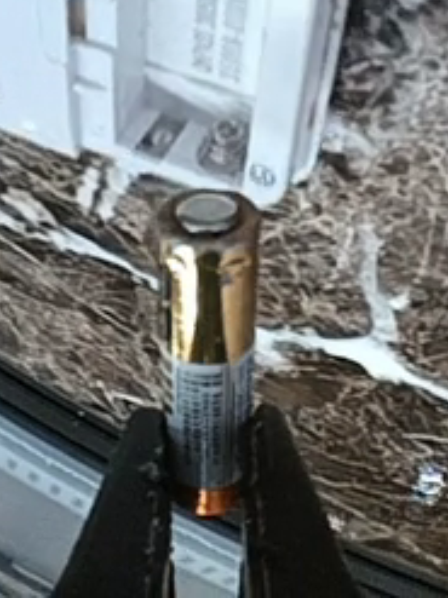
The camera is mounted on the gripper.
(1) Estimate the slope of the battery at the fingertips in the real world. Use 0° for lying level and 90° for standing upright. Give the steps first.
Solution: Ends: upper (216, 192); lower (204, 514)
Axis, lower to upper (right, down, forward): x=0.03, y=-0.80, z=-0.60
Up: x=-0.38, y=0.77, z=-0.52
Result: 19 degrees.
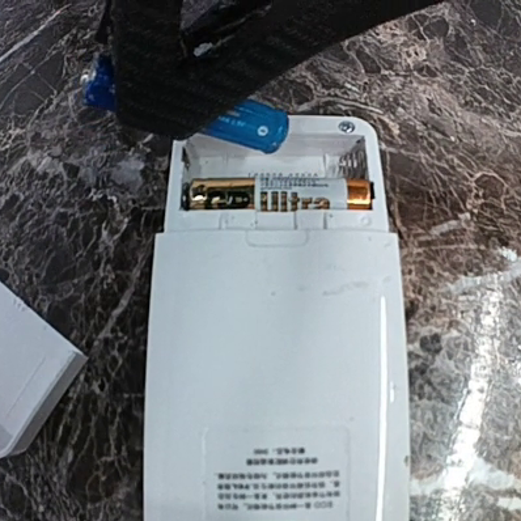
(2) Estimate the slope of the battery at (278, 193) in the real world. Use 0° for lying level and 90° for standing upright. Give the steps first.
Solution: Ends: right (372, 194); left (183, 195)
Axis, left to right (right, down, forward): x=1.00, y=0.00, z=-0.05
Up: x=-0.03, y=-0.35, z=-0.94
Result: 1 degree.
